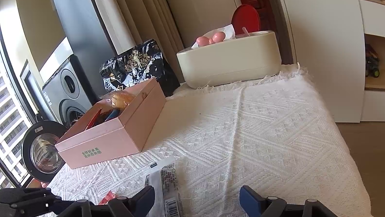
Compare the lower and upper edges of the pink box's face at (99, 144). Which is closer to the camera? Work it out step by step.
Normal (right, down, forward): x=-0.10, y=0.42, z=-0.90
Result: Upper.

